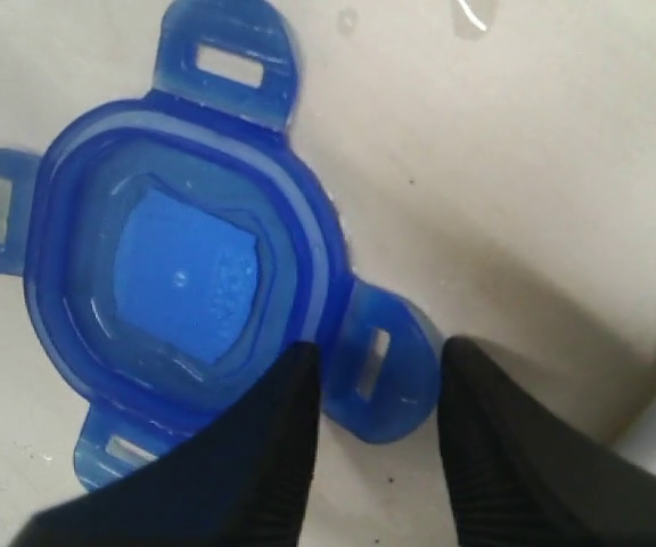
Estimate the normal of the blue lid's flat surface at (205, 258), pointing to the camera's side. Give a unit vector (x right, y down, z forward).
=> x=-0.32, y=0.21, z=-0.92
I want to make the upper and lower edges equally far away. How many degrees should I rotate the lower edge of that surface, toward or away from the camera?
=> turn it 13° toward the camera
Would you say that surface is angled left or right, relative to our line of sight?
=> left
